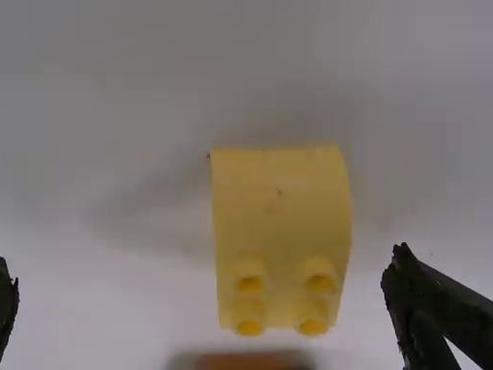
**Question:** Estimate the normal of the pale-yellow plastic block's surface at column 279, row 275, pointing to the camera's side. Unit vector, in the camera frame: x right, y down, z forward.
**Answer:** x=0.07, y=0.53, z=-0.84

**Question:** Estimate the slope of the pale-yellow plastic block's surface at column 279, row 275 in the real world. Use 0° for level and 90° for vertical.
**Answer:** 5 degrees

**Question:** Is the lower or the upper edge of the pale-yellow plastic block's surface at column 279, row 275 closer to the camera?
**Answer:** the upper edge

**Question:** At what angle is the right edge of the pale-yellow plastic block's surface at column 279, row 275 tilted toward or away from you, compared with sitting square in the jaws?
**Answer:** 3 degrees toward me

